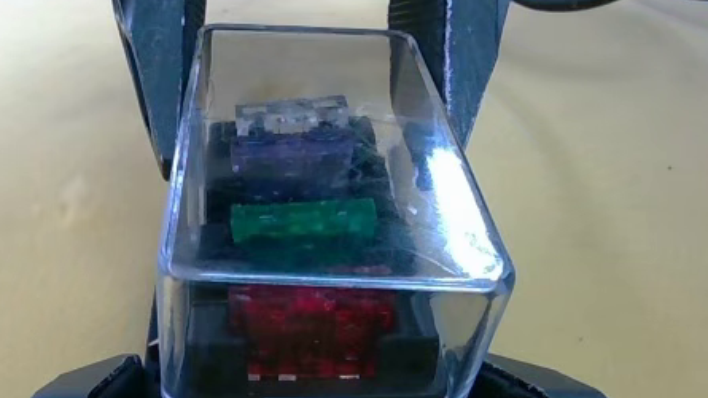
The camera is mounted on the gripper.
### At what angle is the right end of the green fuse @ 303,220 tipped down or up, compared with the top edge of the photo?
up by 3°

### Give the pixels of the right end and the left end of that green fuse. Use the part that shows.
376,217 and 232,223

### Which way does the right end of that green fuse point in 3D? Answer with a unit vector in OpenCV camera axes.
x=0.99, y=-0.03, z=0.14

